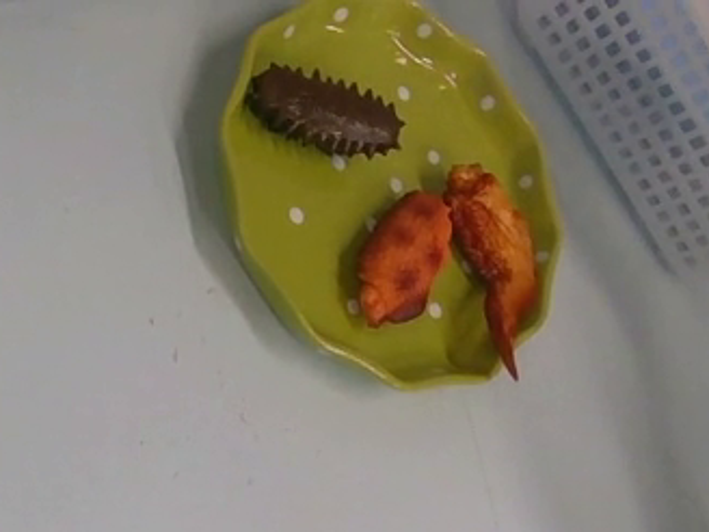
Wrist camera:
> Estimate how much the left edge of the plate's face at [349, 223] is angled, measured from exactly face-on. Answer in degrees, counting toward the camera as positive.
39
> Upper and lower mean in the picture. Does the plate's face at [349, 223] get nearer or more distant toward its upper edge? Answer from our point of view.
more distant
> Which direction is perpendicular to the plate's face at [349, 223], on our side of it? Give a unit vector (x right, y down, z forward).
[0.60, -0.33, -0.73]
